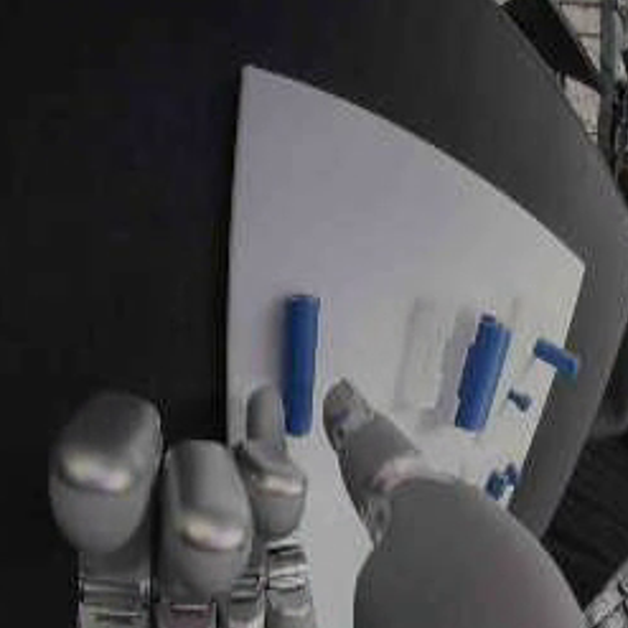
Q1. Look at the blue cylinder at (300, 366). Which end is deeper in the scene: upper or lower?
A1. lower

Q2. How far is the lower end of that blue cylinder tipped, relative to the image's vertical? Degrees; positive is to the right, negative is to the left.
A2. -2

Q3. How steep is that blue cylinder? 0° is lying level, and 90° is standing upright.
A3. 4 degrees

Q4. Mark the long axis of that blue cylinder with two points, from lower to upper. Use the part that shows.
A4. (298, 436) and (302, 295)

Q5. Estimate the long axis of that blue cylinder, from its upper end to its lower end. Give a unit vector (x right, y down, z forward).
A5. [-0.05, 0.99, 0.14]

